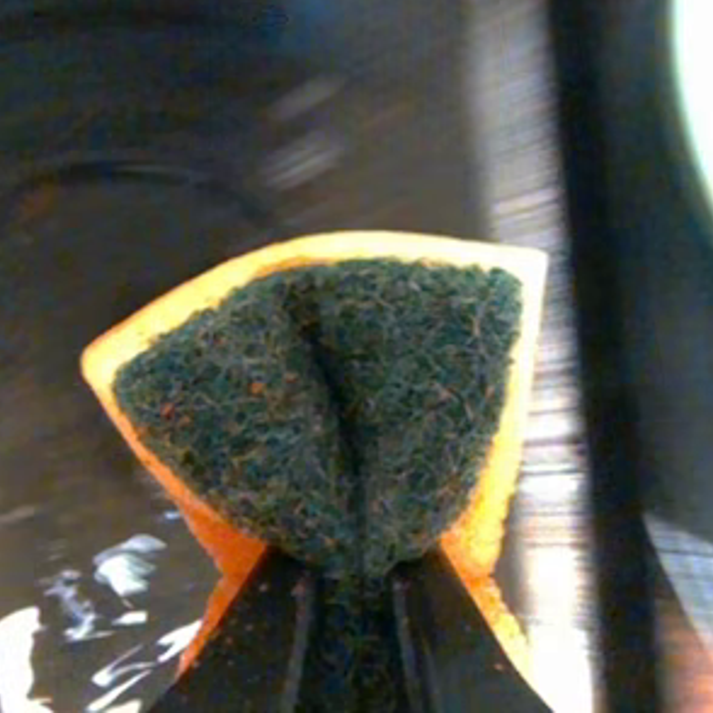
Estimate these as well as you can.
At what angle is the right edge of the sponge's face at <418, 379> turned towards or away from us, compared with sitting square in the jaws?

1 degree away

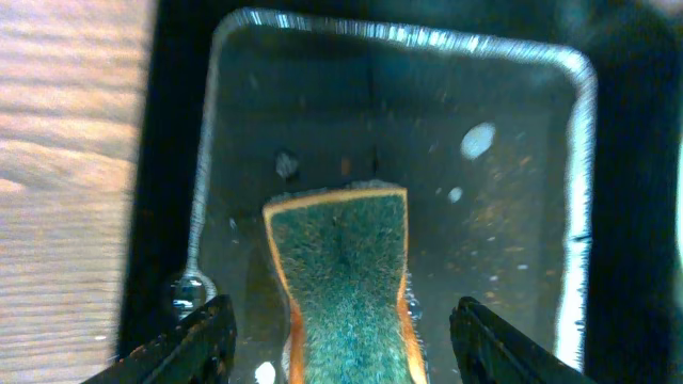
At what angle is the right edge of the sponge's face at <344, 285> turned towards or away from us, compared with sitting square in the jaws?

3 degrees away

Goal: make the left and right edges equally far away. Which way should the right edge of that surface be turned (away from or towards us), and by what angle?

turn it 4 degrees towards us

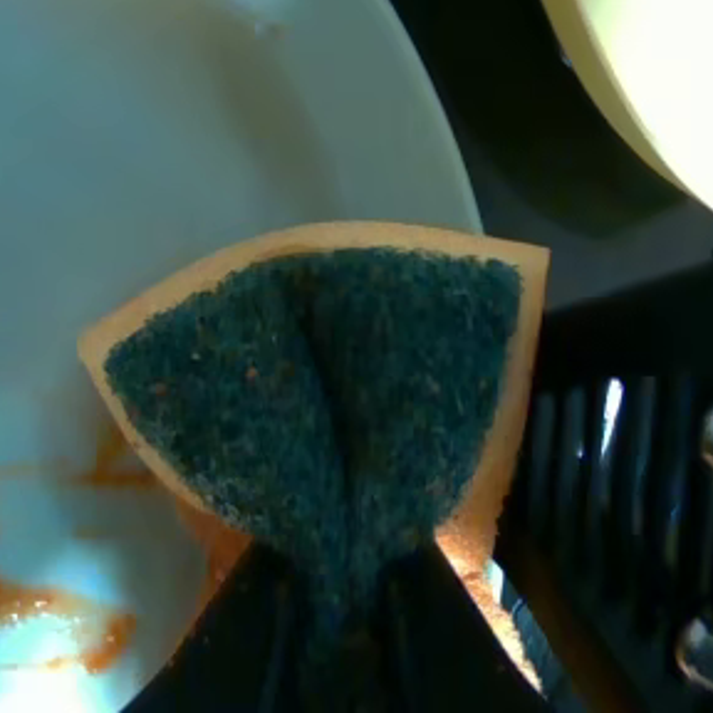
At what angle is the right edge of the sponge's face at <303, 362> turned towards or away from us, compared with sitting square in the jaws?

5 degrees away

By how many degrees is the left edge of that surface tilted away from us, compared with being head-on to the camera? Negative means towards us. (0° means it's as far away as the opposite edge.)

-3

